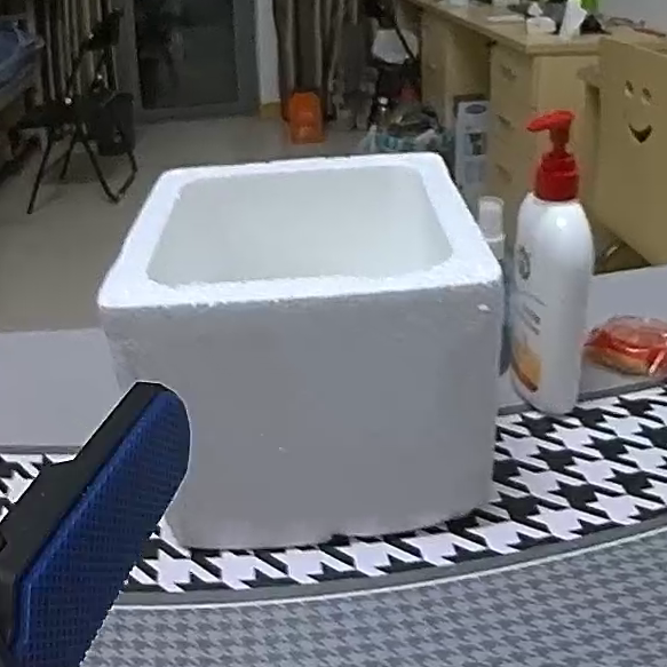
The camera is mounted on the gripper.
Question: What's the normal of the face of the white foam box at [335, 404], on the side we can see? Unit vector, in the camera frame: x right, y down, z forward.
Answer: (0.05, 0.56, -0.83)

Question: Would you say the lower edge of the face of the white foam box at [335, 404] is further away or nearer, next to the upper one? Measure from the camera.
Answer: Further away.

